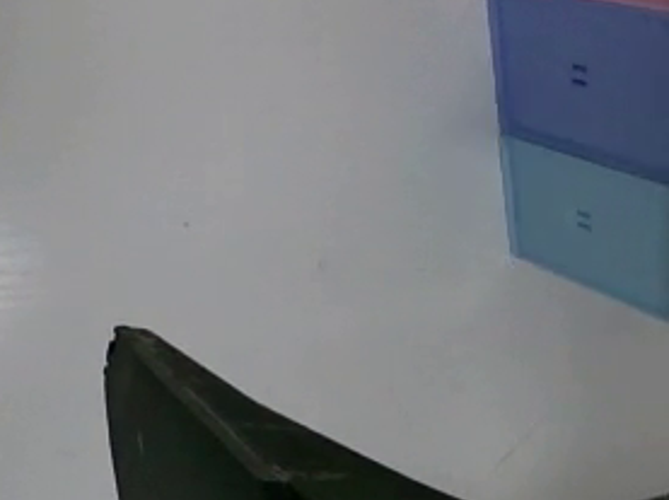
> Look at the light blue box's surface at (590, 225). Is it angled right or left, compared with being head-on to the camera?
Left.
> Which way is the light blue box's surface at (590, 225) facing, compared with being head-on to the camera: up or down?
Down.
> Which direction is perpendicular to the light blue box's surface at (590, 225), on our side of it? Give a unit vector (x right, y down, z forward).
(-0.71, 0.54, -0.46)
